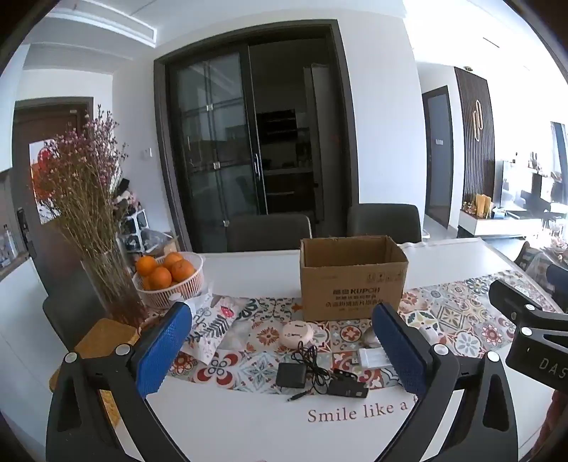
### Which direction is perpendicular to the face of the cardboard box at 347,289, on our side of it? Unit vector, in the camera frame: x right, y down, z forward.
[-0.12, 0.37, -0.92]

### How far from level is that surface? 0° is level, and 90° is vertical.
90 degrees

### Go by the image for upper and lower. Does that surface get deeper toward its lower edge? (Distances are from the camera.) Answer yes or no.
Yes

